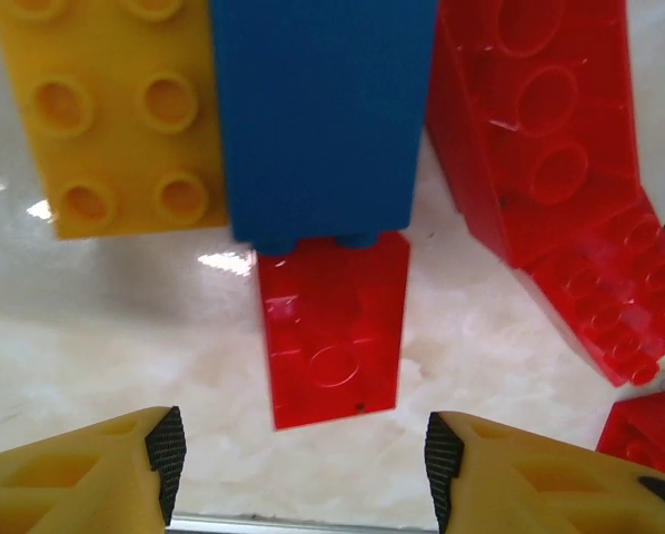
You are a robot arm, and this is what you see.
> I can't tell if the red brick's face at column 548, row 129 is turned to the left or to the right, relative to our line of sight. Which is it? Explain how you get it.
Normal (right, down, forward): (0.25, 0.47, -0.85)
Result: right
